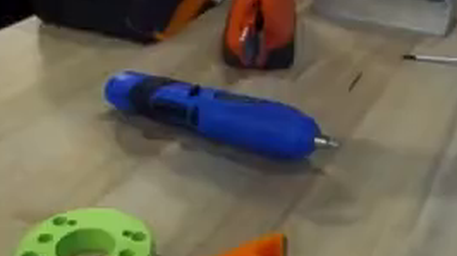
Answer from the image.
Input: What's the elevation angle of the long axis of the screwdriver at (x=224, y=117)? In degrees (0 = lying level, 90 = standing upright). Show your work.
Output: Ends: left (x=105, y=85); right (x=337, y=146)
Axis, right to left (right, down, forward): (-0.87, -0.23, 0.44)
Up: (0.01, -0.88, -0.48)
Result: 1 degree
